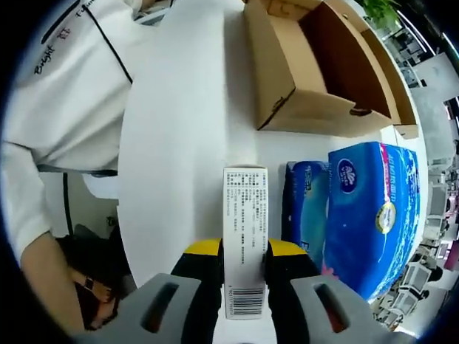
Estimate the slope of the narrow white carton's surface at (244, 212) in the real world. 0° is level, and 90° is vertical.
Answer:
7 degrees
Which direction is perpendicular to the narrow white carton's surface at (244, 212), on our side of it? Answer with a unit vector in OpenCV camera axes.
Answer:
[-0.01, -0.11, -0.99]
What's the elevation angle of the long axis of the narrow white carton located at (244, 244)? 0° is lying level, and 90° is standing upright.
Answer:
5 degrees
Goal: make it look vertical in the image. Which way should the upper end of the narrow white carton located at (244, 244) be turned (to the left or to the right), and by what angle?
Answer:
turn it 1 degree right
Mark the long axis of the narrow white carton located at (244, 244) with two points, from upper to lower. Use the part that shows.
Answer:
(243, 166) and (245, 319)
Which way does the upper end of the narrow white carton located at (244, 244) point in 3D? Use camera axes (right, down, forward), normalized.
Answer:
[-0.01, -0.99, 0.14]
